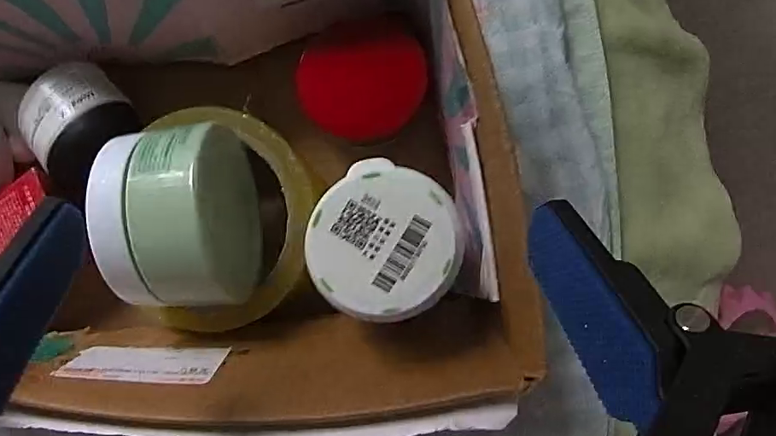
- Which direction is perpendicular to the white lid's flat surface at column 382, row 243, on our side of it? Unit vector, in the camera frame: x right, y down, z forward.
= x=0.03, y=0.00, z=-1.00
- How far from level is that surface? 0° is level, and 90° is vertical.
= 4°
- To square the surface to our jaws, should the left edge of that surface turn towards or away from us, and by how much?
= turn it 8° towards us
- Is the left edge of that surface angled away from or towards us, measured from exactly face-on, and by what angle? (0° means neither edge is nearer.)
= 1° towards us
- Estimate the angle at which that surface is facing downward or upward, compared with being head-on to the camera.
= 3° downward
